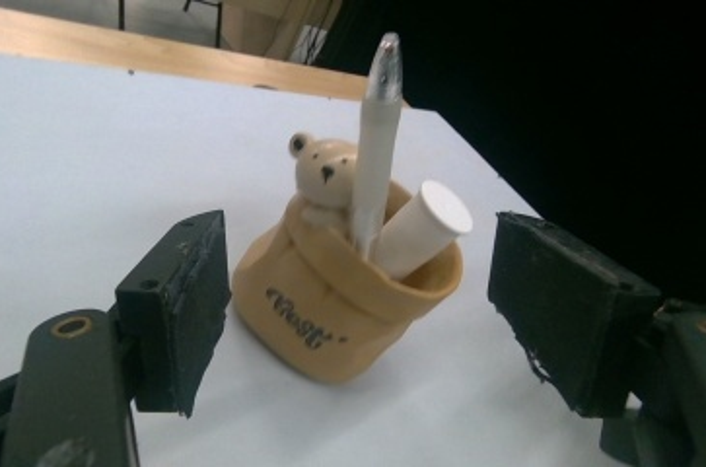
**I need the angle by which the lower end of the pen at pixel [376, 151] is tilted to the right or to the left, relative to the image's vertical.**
left by 8 deg

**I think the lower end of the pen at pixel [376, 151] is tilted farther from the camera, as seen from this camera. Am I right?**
yes

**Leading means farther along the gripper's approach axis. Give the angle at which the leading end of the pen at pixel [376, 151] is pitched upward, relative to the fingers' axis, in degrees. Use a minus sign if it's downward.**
-63

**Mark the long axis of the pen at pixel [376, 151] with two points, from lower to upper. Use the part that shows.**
[360, 258] and [392, 33]

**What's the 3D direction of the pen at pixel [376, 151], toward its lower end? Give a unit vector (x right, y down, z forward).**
(-0.08, 0.71, 0.70)

